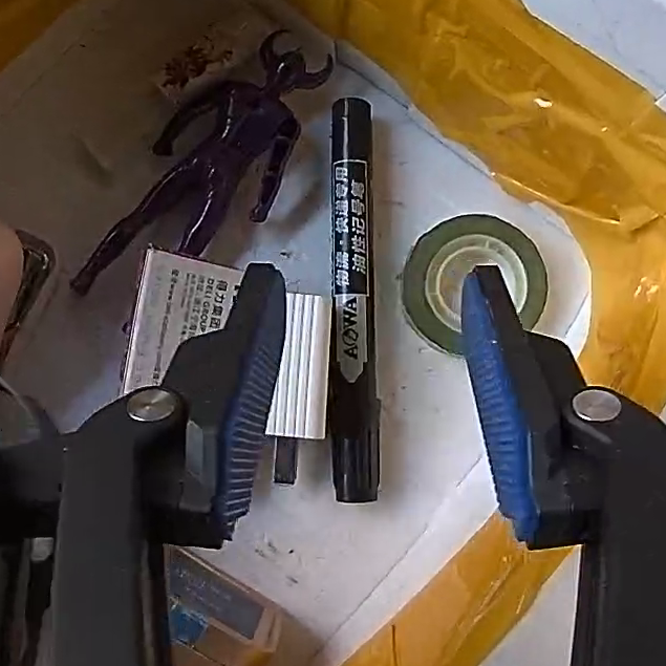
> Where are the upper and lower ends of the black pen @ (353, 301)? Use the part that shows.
(350, 98) and (356, 502)
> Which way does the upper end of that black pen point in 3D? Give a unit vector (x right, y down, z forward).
x=-0.01, y=-0.99, z=0.11
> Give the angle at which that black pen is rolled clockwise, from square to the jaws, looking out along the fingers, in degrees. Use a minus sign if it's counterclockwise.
-2
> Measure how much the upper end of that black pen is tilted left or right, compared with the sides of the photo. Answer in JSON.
{"direction": "left", "degrees": 1}
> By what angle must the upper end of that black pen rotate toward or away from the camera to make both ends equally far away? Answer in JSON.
{"turn": "toward", "degrees": 10}
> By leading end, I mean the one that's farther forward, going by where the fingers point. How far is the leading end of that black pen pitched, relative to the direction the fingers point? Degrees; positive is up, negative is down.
50
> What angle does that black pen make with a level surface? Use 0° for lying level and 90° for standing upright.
1°
